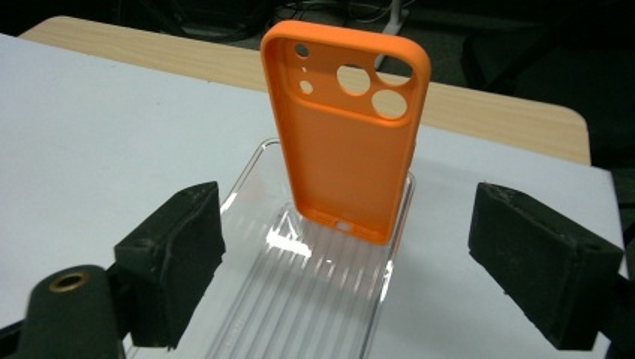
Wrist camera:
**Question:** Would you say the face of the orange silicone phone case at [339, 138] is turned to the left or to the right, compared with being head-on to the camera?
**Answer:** To the left.

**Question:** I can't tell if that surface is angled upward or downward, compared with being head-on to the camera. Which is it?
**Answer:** Downward.

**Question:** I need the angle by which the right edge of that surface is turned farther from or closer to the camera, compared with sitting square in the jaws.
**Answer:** 24° closer to the camera.

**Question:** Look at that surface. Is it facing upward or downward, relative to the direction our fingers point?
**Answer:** Downward.

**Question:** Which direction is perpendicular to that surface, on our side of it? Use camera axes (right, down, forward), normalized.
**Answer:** (-0.40, 0.72, -0.57)

